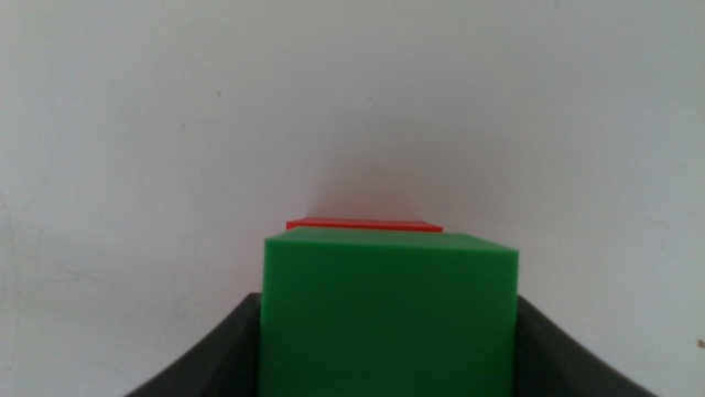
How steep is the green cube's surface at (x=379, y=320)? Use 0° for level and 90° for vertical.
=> 5°
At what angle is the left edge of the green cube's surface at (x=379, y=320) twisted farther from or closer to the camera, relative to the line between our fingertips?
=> 0°
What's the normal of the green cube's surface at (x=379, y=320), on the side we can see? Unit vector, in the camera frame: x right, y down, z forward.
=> (0.00, -0.06, -1.00)
